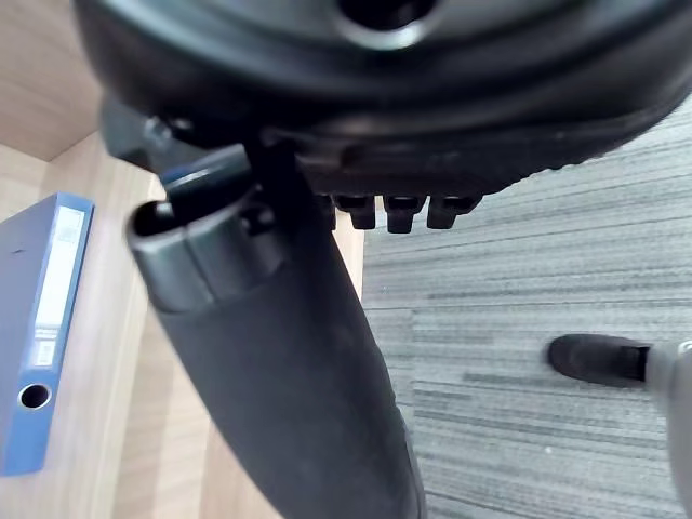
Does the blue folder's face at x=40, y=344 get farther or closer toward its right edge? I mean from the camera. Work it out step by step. Normal (right, down, forward): (0.81, -0.08, -0.59)
Result: Farther
